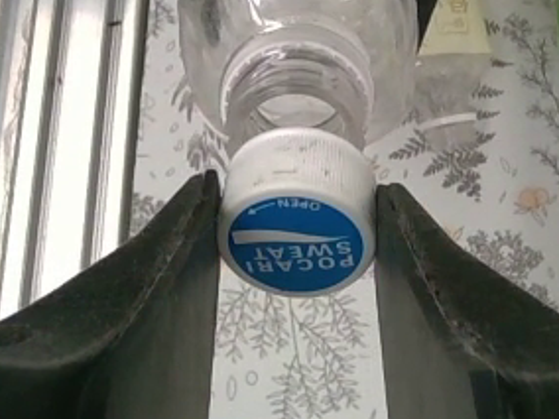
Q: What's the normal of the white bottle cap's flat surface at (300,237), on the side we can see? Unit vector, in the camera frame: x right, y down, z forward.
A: x=-0.07, y=0.57, z=-0.82
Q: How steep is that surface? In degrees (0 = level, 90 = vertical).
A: 43 degrees
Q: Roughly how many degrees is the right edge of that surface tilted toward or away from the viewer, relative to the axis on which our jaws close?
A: 2 degrees toward
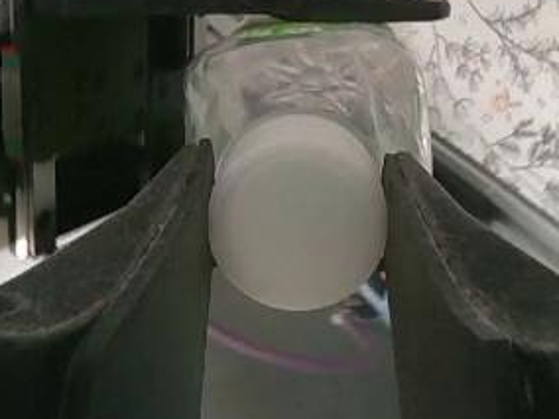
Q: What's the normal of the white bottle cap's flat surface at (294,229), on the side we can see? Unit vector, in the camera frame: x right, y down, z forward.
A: x=0.00, y=0.31, z=-0.95
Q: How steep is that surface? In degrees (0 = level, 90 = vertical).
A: 60 degrees
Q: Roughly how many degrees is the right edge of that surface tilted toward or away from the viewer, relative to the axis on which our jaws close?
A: 3 degrees away
